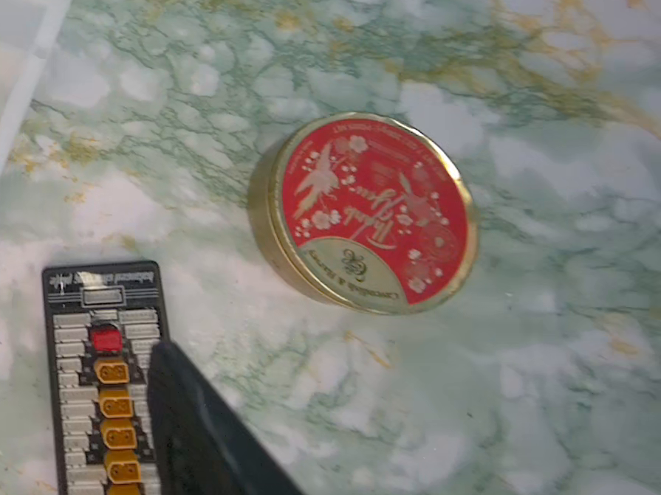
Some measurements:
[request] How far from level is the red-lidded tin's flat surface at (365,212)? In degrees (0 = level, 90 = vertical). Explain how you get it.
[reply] Normal (right, down, forward): [0.47, -0.07, -0.88]
Up: [0.46, -0.06, -0.88]
Result: 1°.
